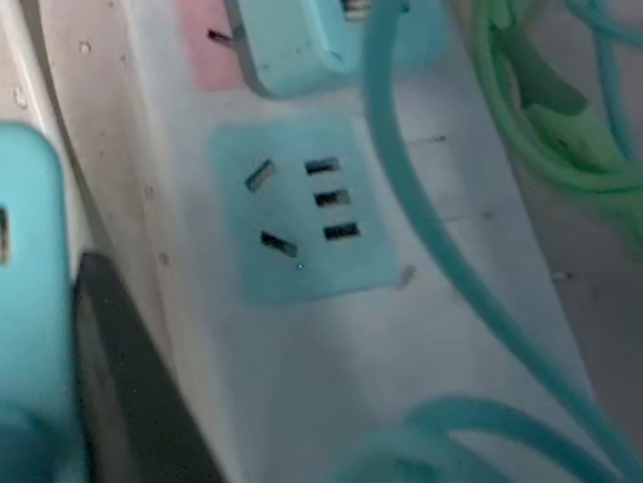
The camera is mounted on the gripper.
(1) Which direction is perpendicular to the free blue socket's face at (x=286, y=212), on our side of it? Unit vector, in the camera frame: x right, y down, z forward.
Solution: [0.35, 0.01, -0.93]
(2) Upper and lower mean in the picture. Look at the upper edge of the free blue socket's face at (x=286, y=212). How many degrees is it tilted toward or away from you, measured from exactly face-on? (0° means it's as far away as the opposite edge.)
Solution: 0°
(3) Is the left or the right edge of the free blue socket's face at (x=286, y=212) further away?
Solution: The right edge
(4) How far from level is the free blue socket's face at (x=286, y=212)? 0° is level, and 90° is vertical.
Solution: 0°
